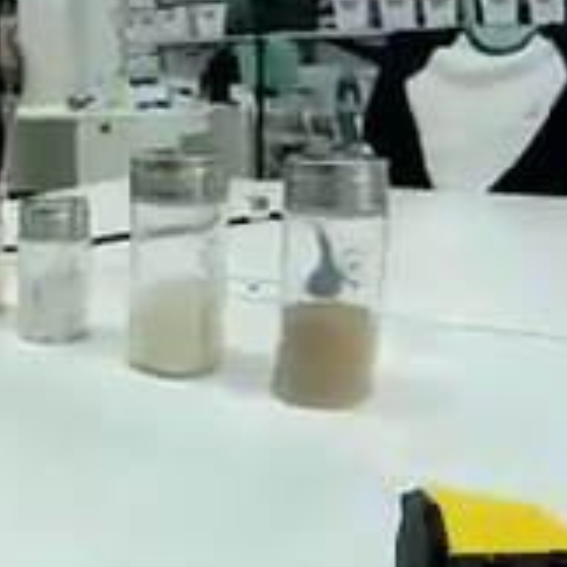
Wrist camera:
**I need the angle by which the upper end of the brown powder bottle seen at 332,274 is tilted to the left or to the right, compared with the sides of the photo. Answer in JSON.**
{"direction": "right", "degrees": 2}

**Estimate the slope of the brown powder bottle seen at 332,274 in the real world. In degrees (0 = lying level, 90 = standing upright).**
89°

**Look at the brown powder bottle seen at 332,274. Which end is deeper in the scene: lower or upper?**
Lower

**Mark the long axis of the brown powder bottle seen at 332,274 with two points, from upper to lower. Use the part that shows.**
334,141 and 323,406

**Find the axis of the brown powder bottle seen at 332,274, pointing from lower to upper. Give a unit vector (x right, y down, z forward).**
(0.02, -0.97, -0.24)

